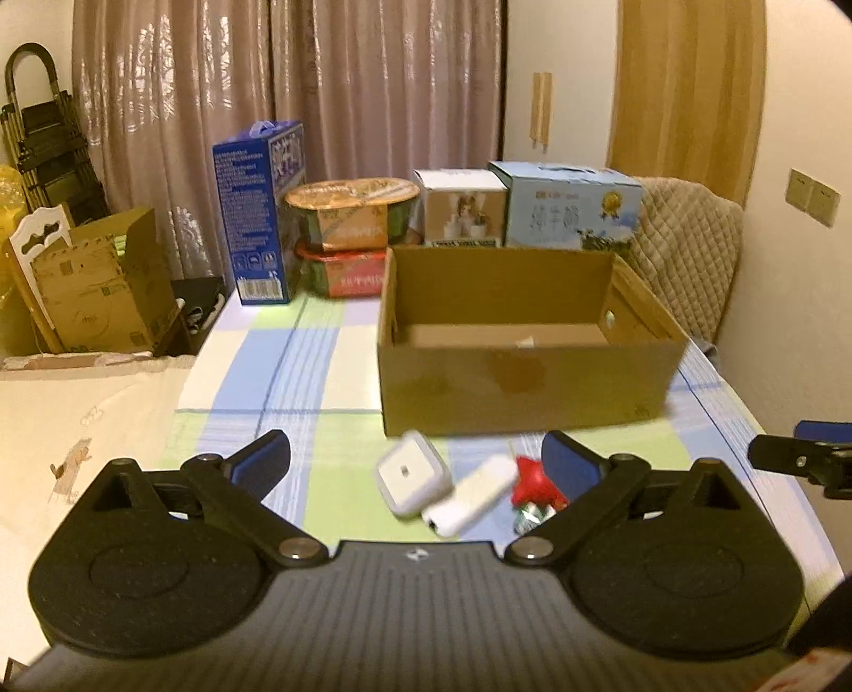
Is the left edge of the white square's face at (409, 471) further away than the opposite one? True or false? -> True
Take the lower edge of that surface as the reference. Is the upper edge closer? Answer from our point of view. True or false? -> False
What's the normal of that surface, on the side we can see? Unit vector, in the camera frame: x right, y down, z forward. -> (-0.55, -0.46, -0.70)
